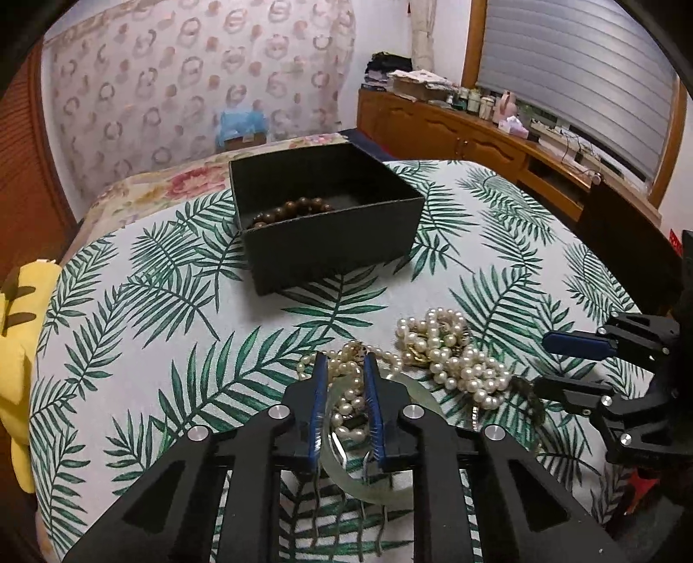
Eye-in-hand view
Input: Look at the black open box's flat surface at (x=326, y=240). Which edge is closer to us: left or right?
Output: left
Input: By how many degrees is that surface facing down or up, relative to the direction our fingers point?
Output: down by 37°
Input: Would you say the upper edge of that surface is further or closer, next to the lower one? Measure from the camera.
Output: closer
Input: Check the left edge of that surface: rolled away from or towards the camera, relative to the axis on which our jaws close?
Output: towards
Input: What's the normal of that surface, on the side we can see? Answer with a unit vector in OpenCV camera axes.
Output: (0.41, 0.70, -0.59)
